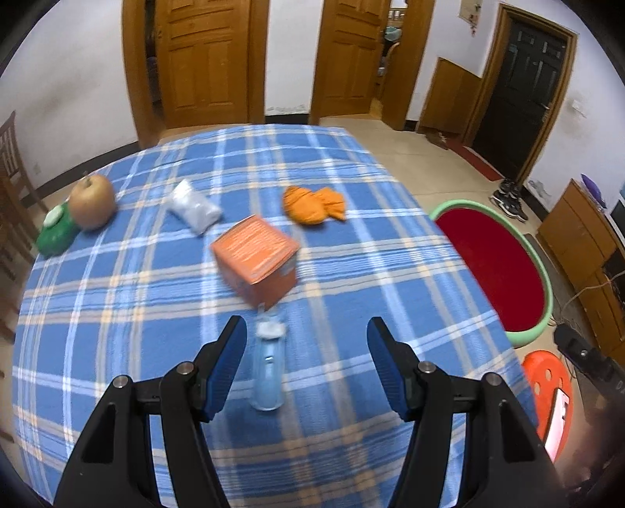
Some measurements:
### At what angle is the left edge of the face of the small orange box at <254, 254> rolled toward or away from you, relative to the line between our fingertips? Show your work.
Normal (right, down, forward): (0.10, -0.61, -0.78)
Line between the fingertips: (1.00, 0.01, 0.03)
Result: Toward by 4 degrees

